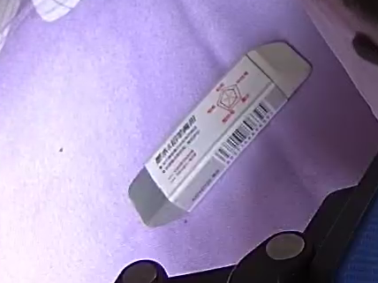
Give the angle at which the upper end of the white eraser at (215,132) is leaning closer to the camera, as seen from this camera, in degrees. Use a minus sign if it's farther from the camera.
1
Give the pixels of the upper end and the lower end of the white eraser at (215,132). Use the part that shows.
(295,47) and (140,220)
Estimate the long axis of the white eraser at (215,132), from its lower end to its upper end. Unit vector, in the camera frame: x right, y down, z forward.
x=0.70, y=-0.72, z=-0.07
